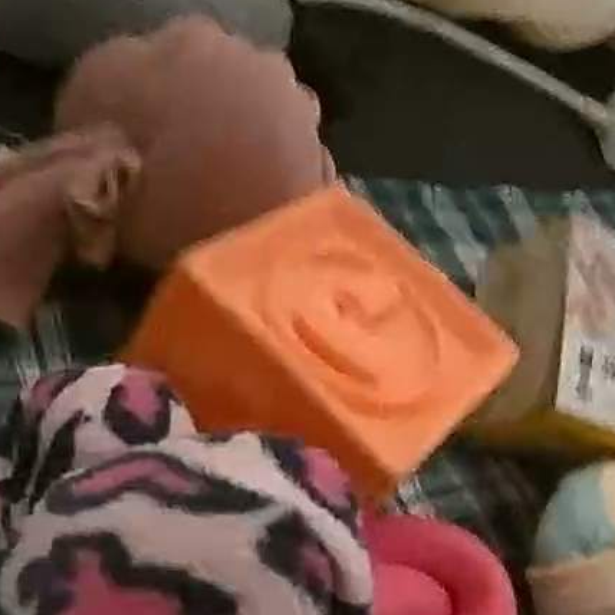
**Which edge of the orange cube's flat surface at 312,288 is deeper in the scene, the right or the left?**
the right edge

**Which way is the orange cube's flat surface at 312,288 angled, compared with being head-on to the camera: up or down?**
up

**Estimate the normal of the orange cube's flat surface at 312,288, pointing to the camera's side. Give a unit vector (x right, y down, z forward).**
(0.47, -0.61, -0.64)

